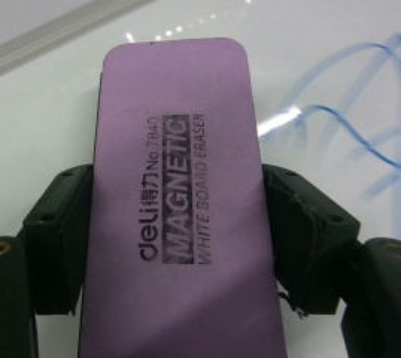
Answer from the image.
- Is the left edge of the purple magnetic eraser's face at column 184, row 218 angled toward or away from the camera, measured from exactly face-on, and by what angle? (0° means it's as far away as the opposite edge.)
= 4 degrees toward
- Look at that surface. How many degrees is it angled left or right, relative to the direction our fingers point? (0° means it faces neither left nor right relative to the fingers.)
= 4 degrees left
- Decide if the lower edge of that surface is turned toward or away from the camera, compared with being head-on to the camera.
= toward
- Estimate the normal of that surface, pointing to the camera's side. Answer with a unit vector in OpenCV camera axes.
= (0.11, -0.36, -0.93)
